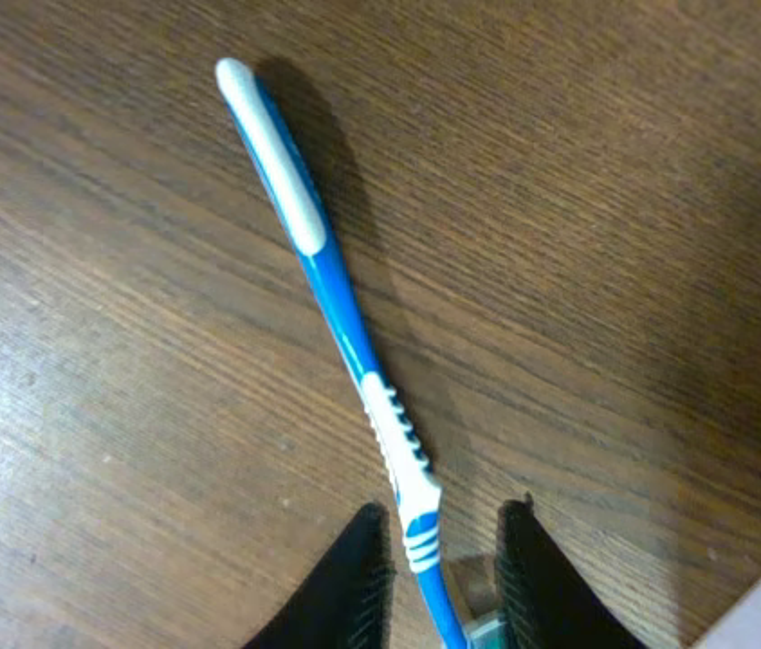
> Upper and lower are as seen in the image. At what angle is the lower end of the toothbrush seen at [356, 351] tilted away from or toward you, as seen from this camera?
away by 6°
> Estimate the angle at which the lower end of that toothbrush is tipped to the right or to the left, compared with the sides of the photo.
right by 21°
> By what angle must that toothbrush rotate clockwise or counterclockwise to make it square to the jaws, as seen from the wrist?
turn it CW by 22°
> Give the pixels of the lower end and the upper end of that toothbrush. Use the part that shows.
[471, 644] and [240, 53]
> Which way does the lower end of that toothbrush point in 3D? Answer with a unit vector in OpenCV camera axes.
(0.36, 0.93, 0.05)
